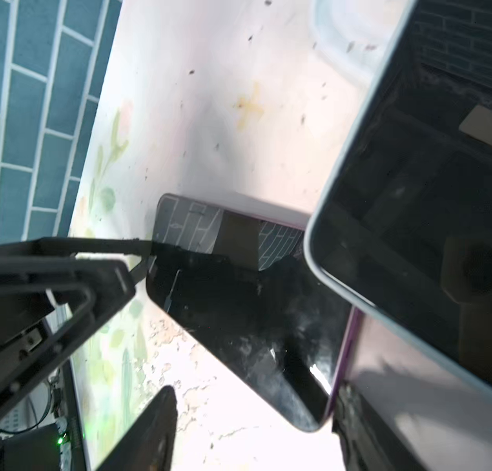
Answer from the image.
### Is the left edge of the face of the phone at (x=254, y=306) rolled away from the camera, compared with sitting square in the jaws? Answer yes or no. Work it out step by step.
Normal (right, down, forward): (-0.70, -0.09, -0.71)
Line between the fingertips: (1.00, 0.00, -0.01)
Result: yes

